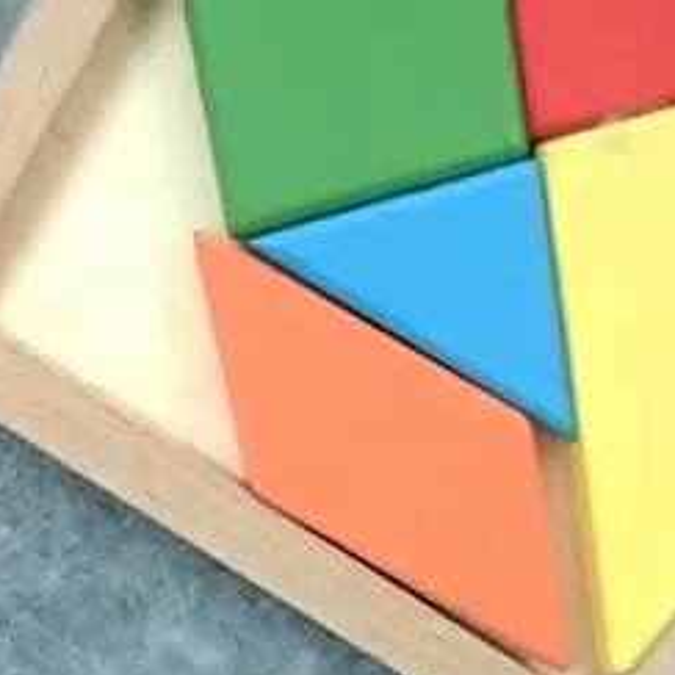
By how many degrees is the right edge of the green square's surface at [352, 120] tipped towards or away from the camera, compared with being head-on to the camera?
9° away
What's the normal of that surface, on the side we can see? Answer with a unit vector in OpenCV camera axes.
x=0.16, y=0.05, z=-0.99
